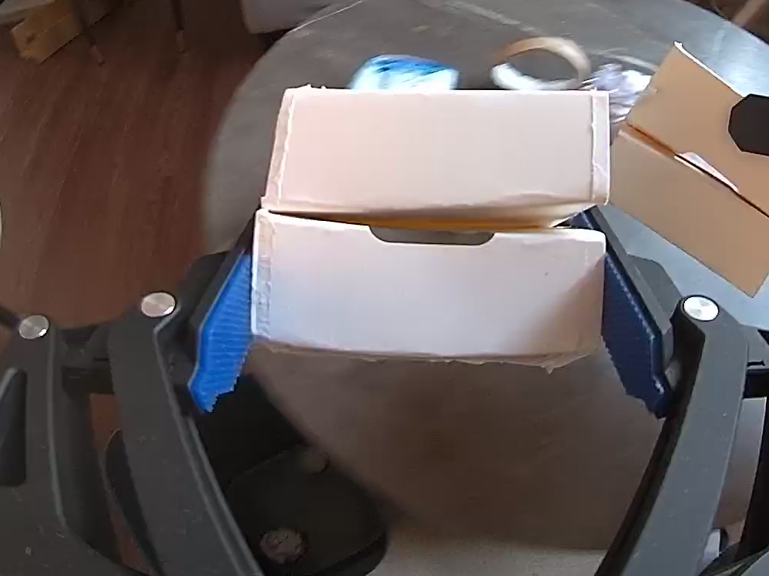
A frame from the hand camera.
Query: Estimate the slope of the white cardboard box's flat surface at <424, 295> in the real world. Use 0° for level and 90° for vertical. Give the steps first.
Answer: Normal (right, down, forward): x=-0.06, y=0.10, z=-0.99
Up: x=-0.04, y=-0.47, z=-0.88
Result: 34 deg
